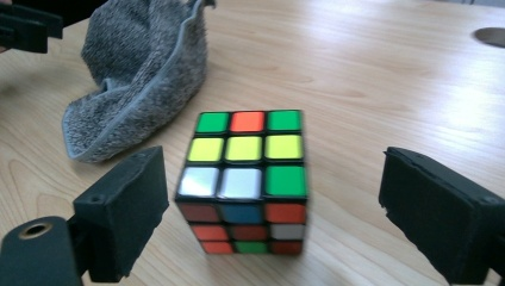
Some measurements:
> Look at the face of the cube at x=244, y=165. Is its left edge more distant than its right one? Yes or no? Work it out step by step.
Normal (right, down, forward): x=-0.10, y=-0.68, z=-0.73
Result: Yes.
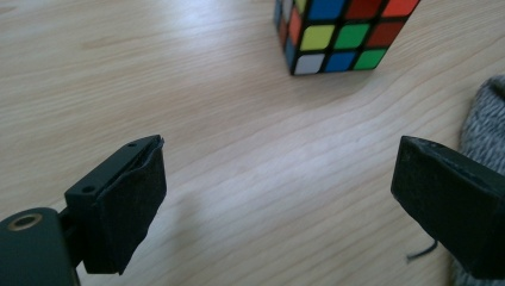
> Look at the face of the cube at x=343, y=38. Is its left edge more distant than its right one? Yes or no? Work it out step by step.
Normal (right, down, forward): x=0.13, y=0.85, z=-0.50
Result: No.
